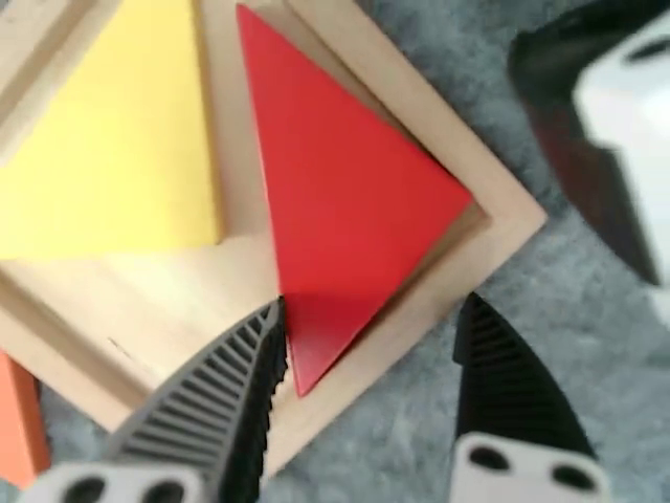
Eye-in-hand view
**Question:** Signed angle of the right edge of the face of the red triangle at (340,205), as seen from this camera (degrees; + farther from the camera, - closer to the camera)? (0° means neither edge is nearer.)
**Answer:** 1

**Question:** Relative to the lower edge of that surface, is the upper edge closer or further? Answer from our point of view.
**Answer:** closer

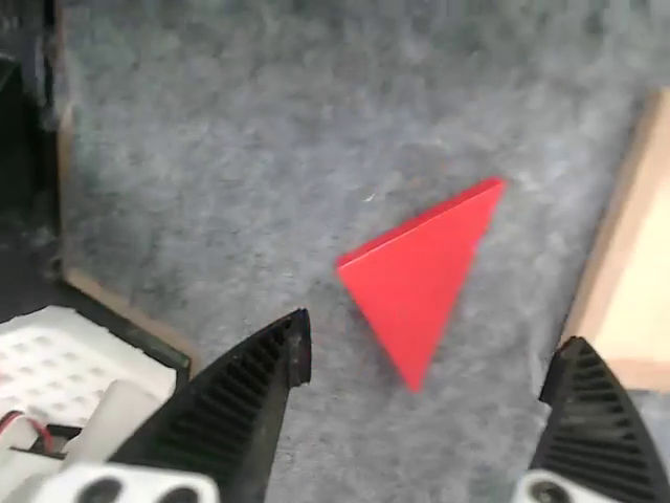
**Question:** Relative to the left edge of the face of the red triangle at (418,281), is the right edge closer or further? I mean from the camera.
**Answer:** further

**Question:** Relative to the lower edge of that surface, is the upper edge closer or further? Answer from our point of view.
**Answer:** closer

